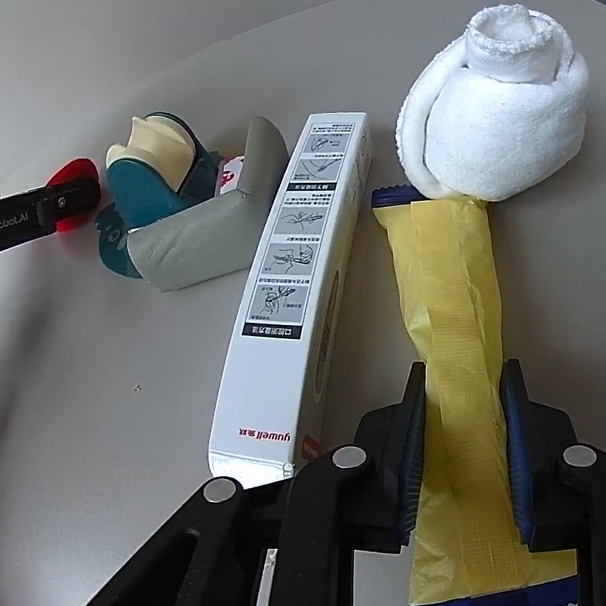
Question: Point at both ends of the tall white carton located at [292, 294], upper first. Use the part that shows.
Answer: [342, 105] and [266, 486]

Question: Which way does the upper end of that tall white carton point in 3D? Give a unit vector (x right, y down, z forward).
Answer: x=0.17, y=-0.87, z=0.46

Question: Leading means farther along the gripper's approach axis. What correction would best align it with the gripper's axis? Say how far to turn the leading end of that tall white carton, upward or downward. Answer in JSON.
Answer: {"turn": "down", "degrees": 42}

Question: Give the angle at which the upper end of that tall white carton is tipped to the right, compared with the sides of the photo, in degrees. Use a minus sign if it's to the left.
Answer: 11

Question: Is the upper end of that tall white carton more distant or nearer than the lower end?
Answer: More distant.

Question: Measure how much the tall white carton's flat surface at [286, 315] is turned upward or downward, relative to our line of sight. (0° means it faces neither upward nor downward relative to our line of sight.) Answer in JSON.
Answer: {"direction": "up", "degrees": 30}

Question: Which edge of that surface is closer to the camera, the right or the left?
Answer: Right.

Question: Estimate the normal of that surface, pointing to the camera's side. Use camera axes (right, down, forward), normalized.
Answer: x=-0.27, y=-0.50, z=-0.82

